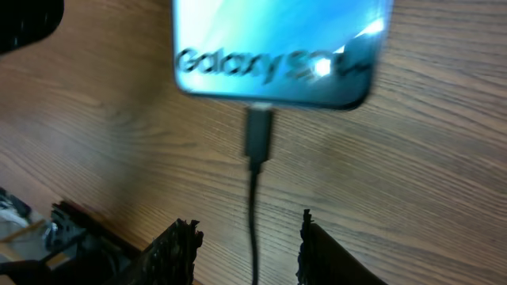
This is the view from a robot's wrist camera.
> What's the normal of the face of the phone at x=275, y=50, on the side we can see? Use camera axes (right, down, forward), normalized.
[-0.38, 0.27, -0.88]
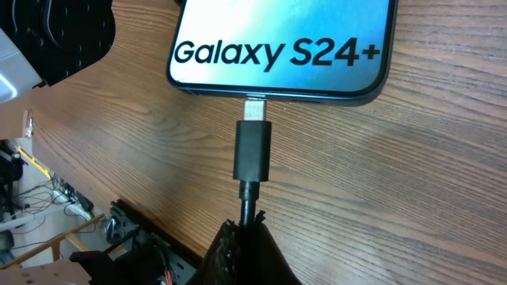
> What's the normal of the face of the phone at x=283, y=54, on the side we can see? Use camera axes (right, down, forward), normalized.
[-0.35, -0.15, -0.92]
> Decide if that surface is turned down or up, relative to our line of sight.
up
